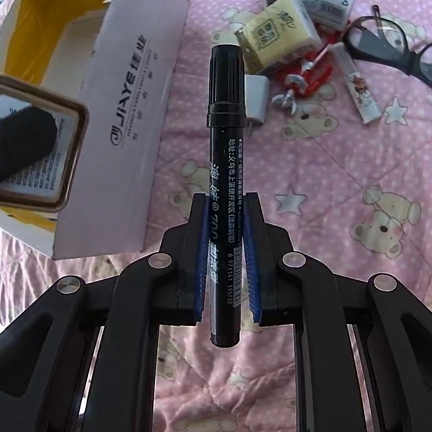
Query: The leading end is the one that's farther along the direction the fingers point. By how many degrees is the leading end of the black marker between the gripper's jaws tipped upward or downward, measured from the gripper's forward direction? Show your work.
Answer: Ends: upper (224,44); lower (226,347)
Axis, lower to upper (right, down, forward): [-0.01, -0.98, -0.21]
Fingers: [0.02, -0.53, 0.84]
Result: 70° up
